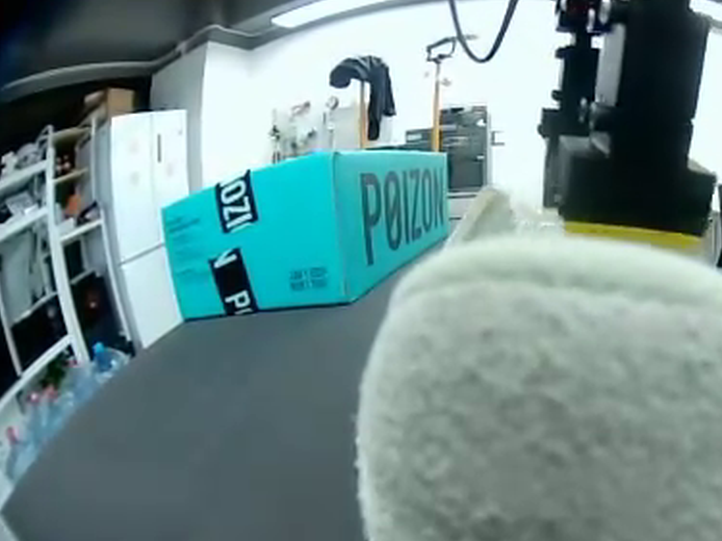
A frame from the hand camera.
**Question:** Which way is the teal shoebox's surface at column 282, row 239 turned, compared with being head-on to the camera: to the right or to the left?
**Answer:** left

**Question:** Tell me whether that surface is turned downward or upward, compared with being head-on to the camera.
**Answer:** down

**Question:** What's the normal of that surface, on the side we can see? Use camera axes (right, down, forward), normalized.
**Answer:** [-0.41, 0.27, -0.87]

